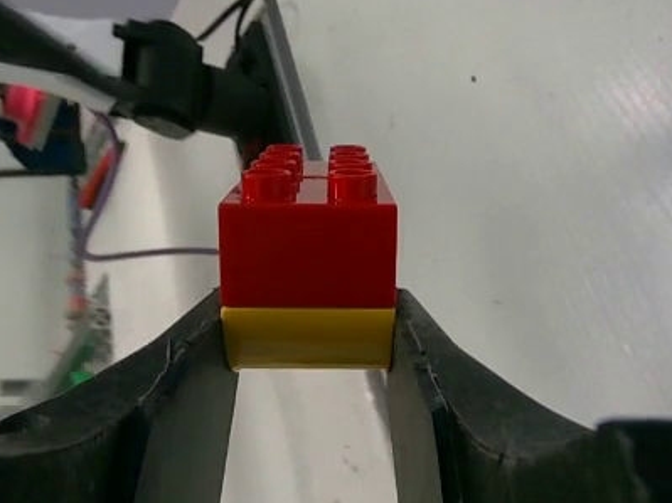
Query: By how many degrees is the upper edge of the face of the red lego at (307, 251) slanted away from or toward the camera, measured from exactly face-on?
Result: 17 deg toward the camera
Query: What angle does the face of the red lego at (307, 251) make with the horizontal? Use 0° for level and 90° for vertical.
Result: 59 deg
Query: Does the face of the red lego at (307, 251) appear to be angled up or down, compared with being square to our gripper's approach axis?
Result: up
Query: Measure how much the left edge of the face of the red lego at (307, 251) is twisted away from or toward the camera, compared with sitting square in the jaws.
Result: 1 deg toward the camera
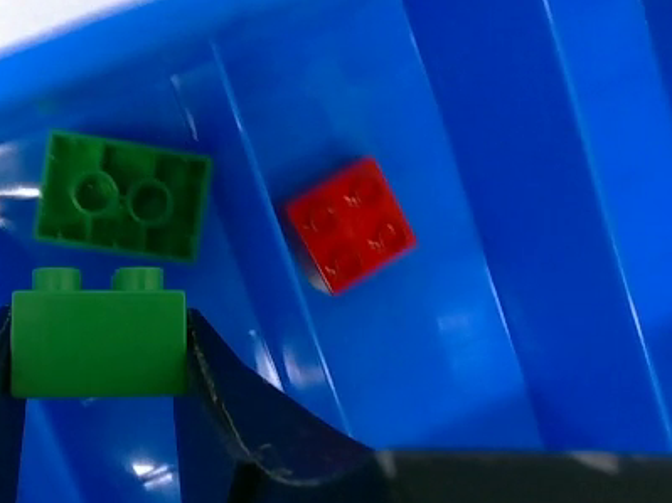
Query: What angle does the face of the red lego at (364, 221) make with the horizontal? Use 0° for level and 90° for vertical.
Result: 4 deg
